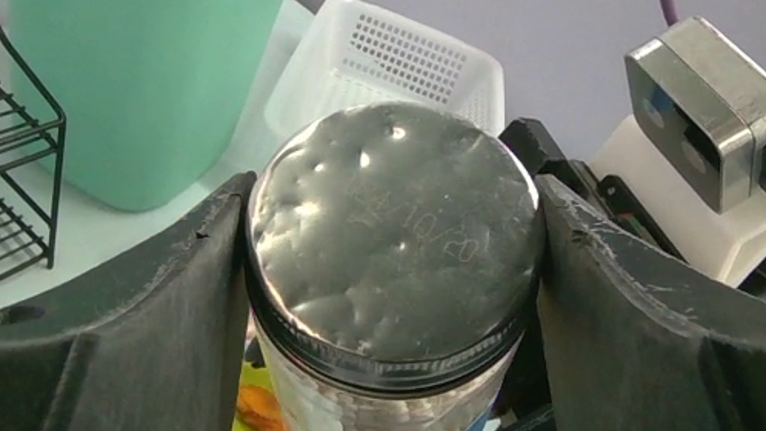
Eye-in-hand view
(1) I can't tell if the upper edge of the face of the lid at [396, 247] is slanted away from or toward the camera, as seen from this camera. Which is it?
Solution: away
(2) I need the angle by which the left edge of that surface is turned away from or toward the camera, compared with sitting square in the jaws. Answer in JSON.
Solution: {"direction": "toward", "degrees": 3}
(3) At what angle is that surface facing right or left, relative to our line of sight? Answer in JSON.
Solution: {"direction": "right", "degrees": 2}
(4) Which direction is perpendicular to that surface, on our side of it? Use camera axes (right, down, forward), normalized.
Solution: (0.01, -0.50, -0.87)
